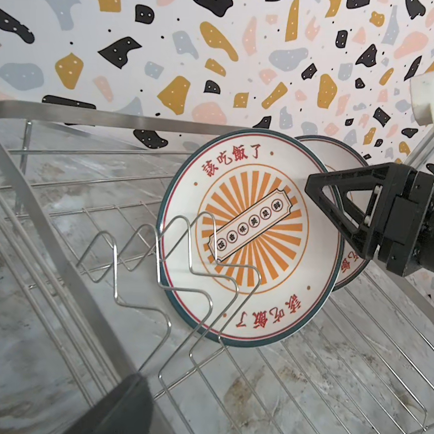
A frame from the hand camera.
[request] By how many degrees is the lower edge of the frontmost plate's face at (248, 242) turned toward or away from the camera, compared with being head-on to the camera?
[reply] Toward by 4°.
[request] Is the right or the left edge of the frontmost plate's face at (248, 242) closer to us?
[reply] Right.
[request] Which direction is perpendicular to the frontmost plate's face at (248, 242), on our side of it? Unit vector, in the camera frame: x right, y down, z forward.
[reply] (-0.48, -0.13, -0.87)
